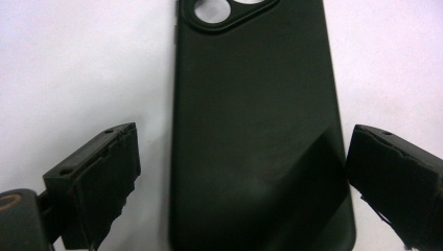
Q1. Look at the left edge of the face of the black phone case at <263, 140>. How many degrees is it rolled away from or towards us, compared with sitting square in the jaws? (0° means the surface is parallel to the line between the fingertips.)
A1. Towards us by 3°

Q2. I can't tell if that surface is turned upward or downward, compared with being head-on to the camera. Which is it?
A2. Upward

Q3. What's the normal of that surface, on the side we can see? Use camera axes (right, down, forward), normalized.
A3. (0.05, -0.21, -0.98)

